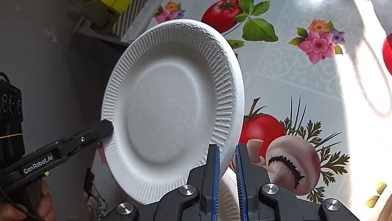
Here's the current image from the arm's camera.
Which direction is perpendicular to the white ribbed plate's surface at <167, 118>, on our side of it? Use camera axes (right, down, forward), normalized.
[-0.57, -0.18, -0.80]

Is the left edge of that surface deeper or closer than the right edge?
Deeper

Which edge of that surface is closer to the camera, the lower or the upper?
Lower

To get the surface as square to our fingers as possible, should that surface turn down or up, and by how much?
Turn it 30° down

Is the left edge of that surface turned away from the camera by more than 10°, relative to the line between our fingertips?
Yes

